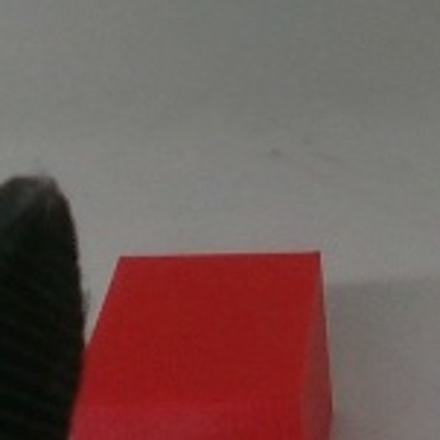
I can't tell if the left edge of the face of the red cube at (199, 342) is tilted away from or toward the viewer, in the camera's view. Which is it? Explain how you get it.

Normal (right, down, forward): x=-0.10, y=-0.79, z=-0.60
Result: away from the viewer

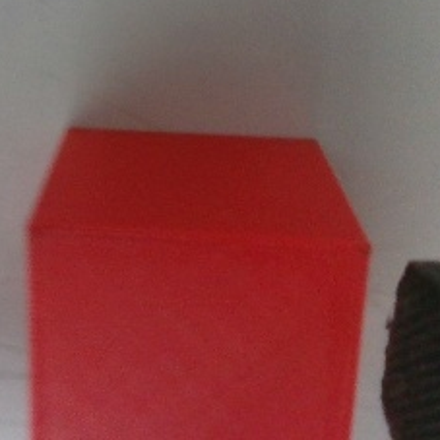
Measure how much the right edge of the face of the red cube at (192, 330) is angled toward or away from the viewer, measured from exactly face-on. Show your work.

Normal (right, down, forward): x=0.08, y=0.37, z=-0.92
Result: away from the viewer by 3°

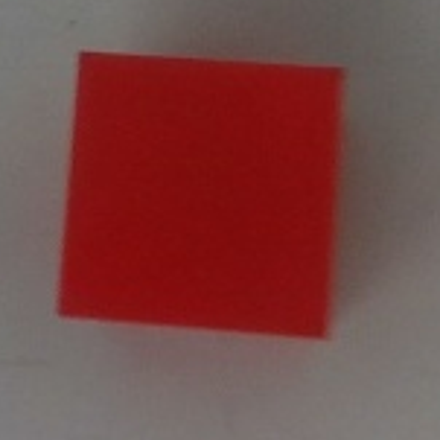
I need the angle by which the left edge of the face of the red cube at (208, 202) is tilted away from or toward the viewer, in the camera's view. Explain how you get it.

Normal (right, down, forward): x=-0.04, y=-0.04, z=-1.00
Result: away from the viewer by 3°

